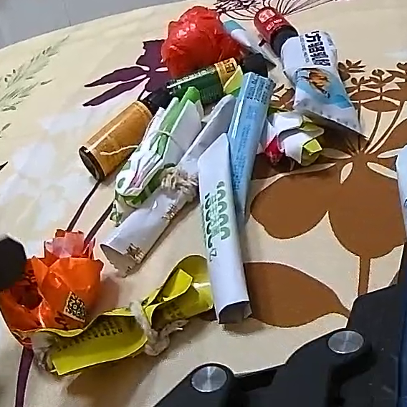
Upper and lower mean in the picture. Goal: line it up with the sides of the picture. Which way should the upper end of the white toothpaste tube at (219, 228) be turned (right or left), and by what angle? turn it 6 degrees right
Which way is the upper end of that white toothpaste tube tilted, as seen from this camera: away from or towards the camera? away
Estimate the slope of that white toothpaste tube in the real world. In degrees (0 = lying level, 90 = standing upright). 4 degrees
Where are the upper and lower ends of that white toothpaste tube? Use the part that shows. (213, 134) and (233, 322)
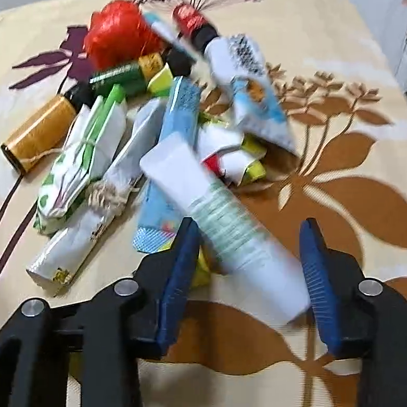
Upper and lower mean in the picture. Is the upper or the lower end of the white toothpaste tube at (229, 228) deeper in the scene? upper
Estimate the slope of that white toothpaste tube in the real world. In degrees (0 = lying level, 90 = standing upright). 11 degrees
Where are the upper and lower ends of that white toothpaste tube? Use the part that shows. (156, 145) and (306, 308)
